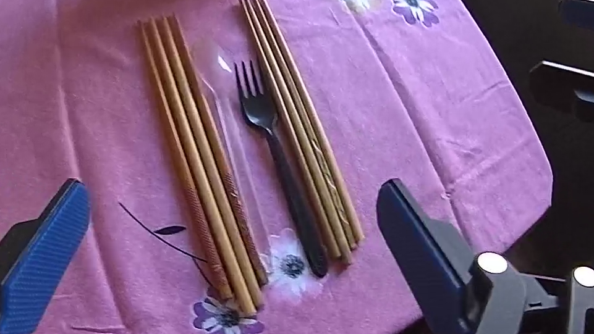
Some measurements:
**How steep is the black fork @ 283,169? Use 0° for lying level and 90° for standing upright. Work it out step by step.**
Ends: lower 323,276; upper 242,63
Axis, upper to lower (right, down, forward): x=0.36, y=0.92, z=-0.15
Up: x=0.29, y=-0.27, z=-0.92
Result: 0 degrees

